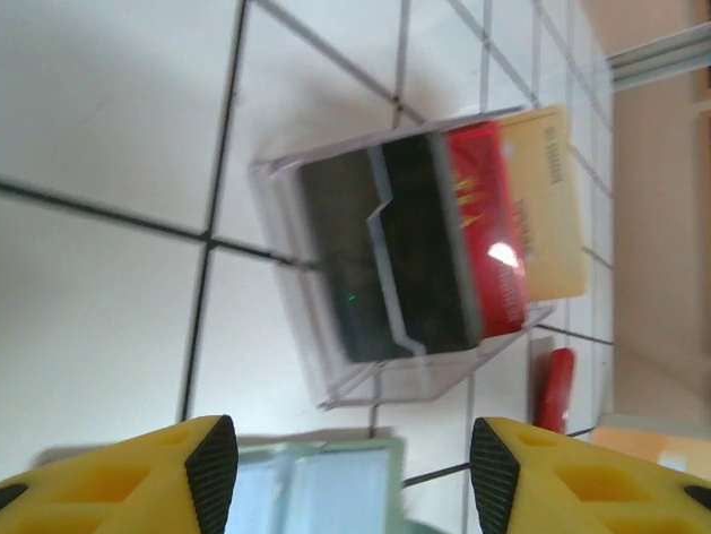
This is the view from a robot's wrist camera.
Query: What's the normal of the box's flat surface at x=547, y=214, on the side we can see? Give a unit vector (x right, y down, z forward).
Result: x=-0.04, y=0.21, z=-0.98
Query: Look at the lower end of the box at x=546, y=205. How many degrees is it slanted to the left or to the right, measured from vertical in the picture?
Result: to the right by 8°
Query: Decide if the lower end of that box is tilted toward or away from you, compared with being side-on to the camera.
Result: away from me
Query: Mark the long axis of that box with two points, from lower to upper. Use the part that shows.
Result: x=559, y=298 and x=531, y=110
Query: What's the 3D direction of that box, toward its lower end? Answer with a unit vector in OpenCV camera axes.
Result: x=0.23, y=0.95, z=0.20
